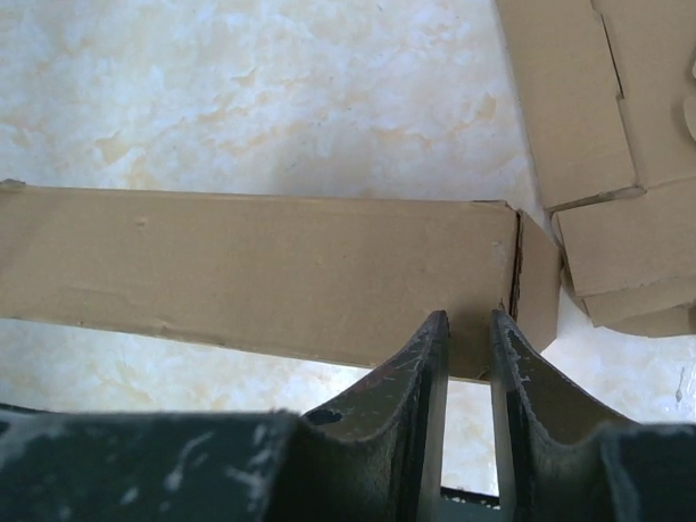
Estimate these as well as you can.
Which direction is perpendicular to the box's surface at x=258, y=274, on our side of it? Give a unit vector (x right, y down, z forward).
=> x=-0.46, y=-0.14, z=-0.88
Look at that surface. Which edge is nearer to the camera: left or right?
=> Right.
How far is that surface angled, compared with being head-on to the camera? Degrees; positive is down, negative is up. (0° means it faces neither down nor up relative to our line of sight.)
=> -8
